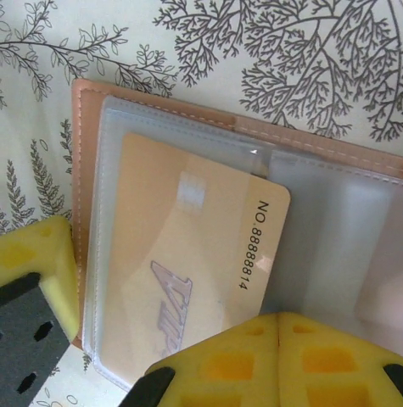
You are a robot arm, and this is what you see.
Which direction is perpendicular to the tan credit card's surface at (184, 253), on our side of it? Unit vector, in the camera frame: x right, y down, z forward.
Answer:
x=-0.55, y=0.17, z=-0.82
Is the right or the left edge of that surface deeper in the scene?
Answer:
The left edge
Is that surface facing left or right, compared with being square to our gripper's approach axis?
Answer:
Left
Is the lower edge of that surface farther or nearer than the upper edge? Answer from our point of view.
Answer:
Farther
